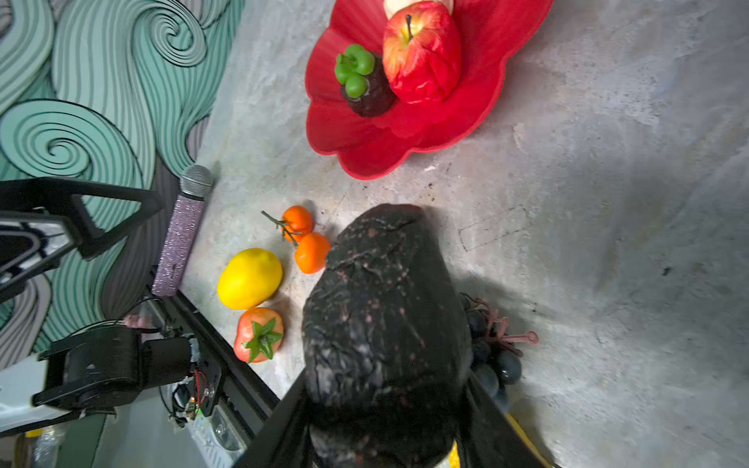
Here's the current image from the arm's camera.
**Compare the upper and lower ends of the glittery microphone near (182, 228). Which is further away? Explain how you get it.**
Ends: upper (199, 165); lower (163, 296)
Axis, lower to upper (right, down, forward): x=0.33, y=-0.94, z=-0.10
Result: lower

